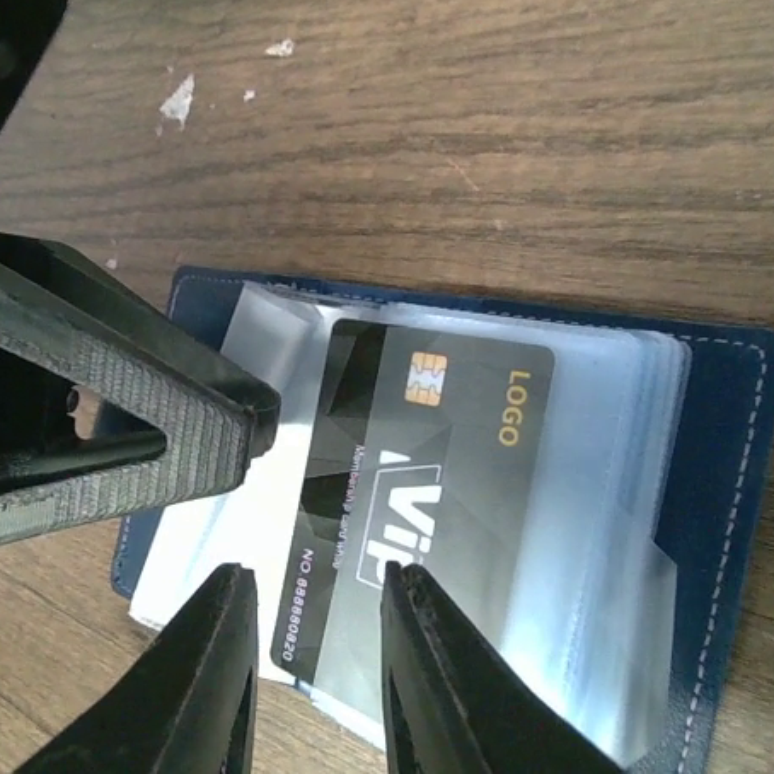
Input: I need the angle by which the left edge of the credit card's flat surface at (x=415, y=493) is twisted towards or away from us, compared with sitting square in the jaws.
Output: away by 35°
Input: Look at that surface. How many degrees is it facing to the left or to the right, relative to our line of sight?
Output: left by 27°
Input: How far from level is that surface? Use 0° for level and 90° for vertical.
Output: 3°
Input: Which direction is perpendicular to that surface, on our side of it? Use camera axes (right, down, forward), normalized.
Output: [-0.48, -0.09, -0.87]
